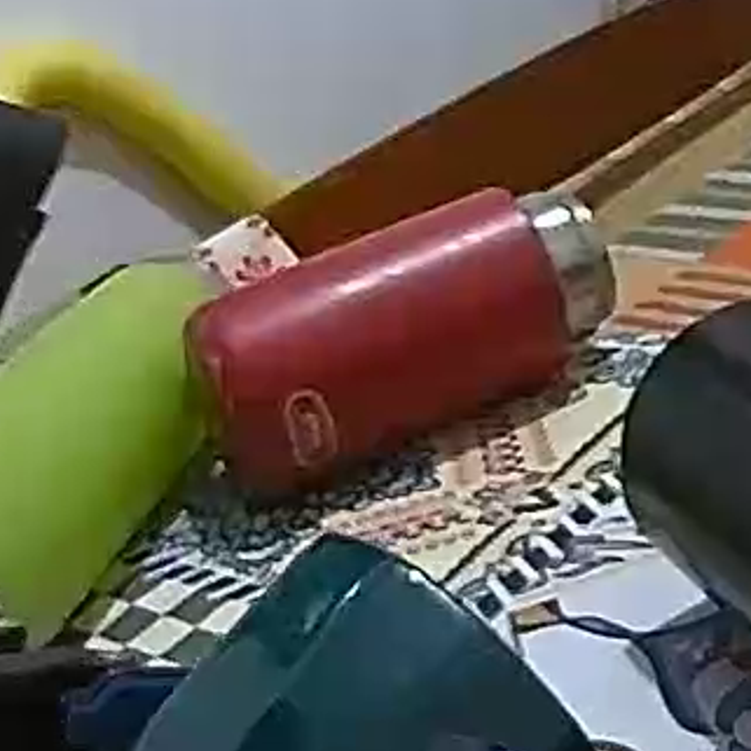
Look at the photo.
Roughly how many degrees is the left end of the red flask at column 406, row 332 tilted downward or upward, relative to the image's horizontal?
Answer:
24 degrees downward.
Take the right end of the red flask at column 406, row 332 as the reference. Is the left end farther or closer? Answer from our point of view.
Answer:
Closer.
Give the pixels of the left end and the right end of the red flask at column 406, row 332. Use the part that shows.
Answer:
column 209, row 423 and column 605, row 245
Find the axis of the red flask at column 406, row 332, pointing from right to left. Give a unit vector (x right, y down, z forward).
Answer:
[-0.89, 0.40, -0.21]
